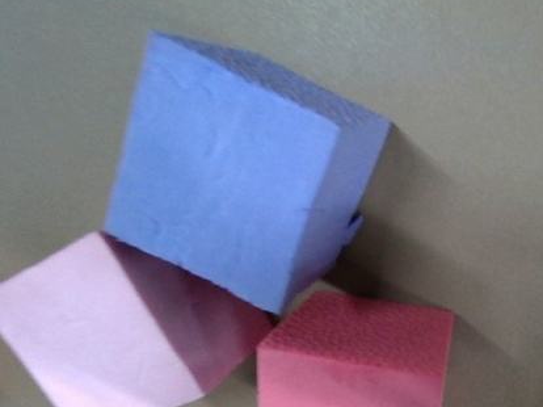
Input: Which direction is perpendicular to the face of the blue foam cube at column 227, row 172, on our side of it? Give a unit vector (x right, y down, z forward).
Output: x=-0.42, y=0.15, z=-0.90
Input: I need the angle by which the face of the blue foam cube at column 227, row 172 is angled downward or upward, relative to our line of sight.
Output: 7 degrees down
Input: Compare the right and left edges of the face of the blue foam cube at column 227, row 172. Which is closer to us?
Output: Right
